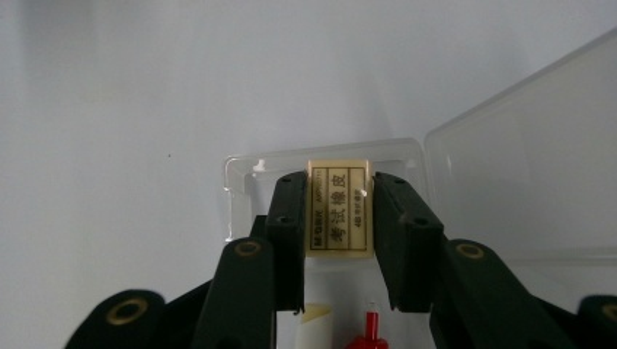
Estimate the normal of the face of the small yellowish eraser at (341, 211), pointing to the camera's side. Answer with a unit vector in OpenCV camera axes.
(-0.09, -0.10, -0.99)

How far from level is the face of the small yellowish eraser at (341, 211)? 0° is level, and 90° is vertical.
8 degrees.

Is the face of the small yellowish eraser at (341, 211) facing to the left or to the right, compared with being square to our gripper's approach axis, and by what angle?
To the left by 6 degrees.

